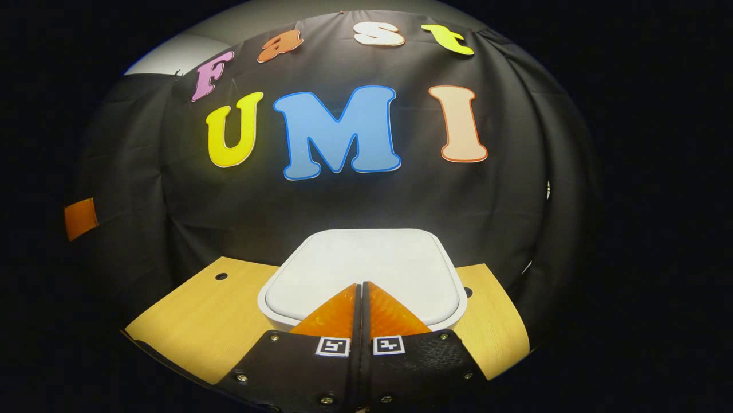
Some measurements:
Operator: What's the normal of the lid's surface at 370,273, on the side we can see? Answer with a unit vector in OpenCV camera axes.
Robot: [-0.04, -0.96, -0.28]
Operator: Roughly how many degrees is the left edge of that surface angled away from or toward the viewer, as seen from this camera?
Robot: Away from the viewer by 2°.
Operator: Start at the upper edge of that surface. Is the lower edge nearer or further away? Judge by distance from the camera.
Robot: Nearer.
